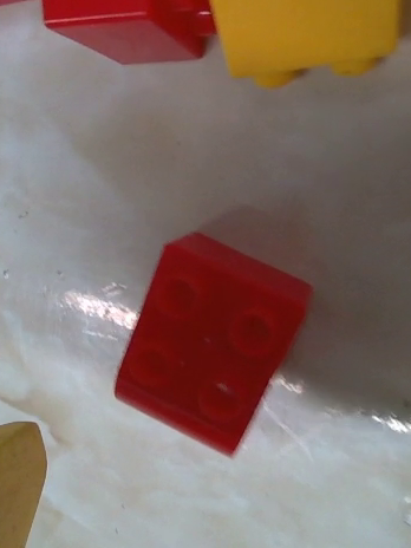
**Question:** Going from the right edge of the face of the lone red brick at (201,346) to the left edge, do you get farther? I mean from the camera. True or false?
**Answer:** true

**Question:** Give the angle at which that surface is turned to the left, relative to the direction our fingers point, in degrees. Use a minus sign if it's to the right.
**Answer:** 13

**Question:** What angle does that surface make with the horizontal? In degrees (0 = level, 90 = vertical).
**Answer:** 2 degrees

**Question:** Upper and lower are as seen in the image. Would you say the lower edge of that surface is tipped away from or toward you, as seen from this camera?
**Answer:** away

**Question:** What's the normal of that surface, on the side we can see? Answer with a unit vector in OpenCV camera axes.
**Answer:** (-0.27, 0.18, -0.95)

